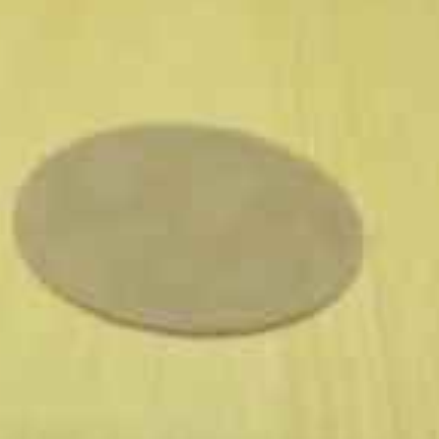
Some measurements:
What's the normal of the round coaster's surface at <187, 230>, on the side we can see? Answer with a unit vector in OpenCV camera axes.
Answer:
[0.08, -0.77, -0.63]
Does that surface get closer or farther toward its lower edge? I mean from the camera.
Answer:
closer
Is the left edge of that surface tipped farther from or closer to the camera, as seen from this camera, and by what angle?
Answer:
closer to the camera by 5°
